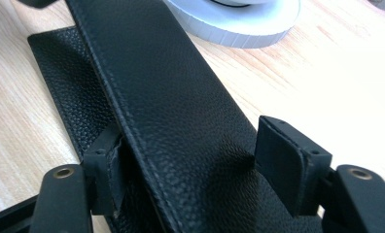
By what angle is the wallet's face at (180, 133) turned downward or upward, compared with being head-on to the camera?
Upward by 31°.
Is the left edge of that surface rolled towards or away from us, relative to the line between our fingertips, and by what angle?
Towards us by 26°.
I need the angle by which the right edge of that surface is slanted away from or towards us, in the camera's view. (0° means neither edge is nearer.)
Away from us by 31°.
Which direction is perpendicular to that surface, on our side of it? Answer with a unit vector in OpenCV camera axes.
x=0.50, y=-0.52, z=-0.70
